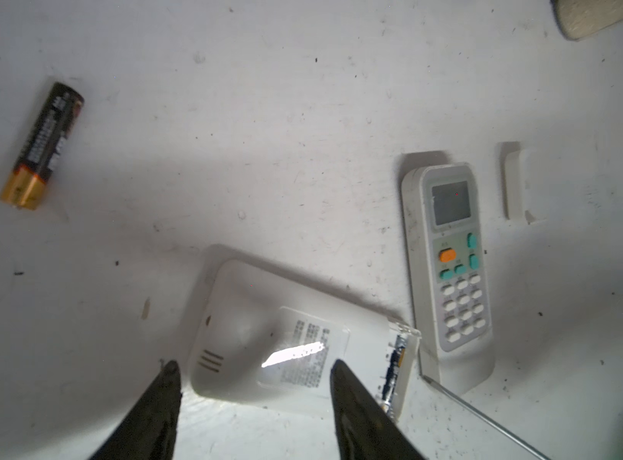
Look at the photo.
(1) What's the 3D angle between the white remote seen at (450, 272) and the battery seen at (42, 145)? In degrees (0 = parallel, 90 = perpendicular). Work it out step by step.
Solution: Ends: upper (436, 164); lower (466, 395)
Axis, lower to upper (right, down, forward): [-0.16, -0.98, -0.13]
Other ends: upper (68, 86); lower (16, 206)
Other axis, lower to upper: [0.29, -0.94, 0.17]
Result: 31°.
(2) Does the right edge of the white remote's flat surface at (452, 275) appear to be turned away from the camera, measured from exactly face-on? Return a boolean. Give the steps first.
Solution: Normal (right, down, forward): [0.55, 0.02, -0.83]
Result: True
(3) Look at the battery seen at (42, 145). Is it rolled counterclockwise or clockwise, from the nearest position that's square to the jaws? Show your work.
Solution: Ends: upper (68, 86); lower (16, 206)
Axis, lower to upper (right, down, forward): [0.29, -0.94, 0.17]
Fingers: [-0.20, -0.47, 0.86]
Result: Clockwise.
